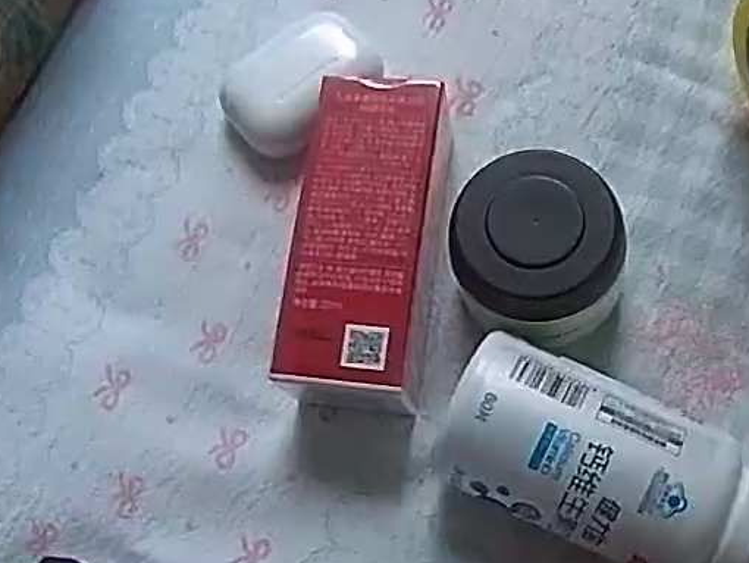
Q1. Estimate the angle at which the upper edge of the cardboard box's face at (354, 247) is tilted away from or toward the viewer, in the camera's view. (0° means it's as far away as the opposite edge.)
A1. Away by 20°

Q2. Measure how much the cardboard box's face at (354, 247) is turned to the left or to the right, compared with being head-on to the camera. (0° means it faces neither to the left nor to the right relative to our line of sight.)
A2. Left by 11°

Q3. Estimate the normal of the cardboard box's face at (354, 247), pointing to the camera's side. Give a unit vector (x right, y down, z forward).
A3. [-0.15, -0.30, -0.94]

